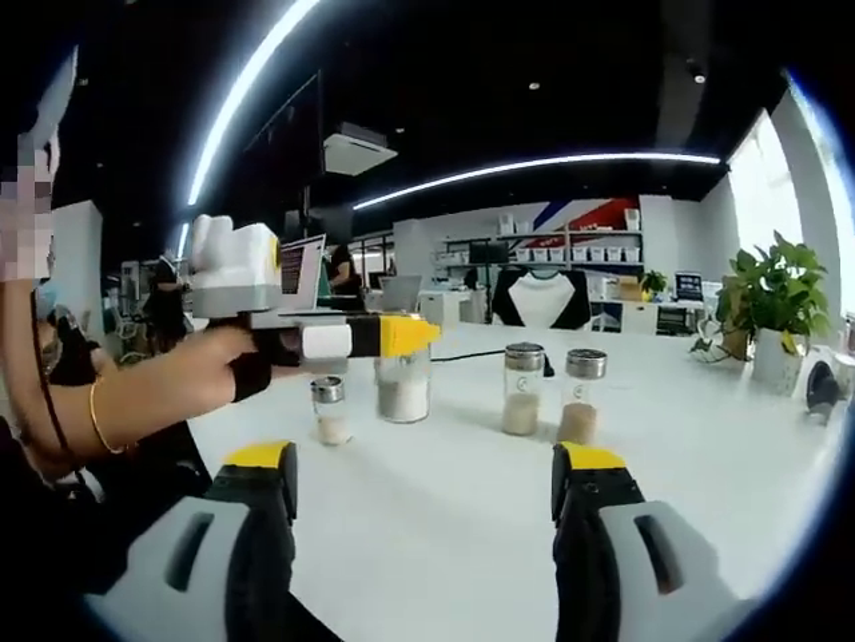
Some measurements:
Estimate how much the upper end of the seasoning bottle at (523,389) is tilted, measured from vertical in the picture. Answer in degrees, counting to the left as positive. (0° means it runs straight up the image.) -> -3
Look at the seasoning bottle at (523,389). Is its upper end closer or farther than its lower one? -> Closer
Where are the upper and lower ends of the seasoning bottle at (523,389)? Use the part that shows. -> (525,343) and (520,435)
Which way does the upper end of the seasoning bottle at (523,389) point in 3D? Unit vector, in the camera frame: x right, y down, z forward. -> [-0.05, -0.99, -0.13]
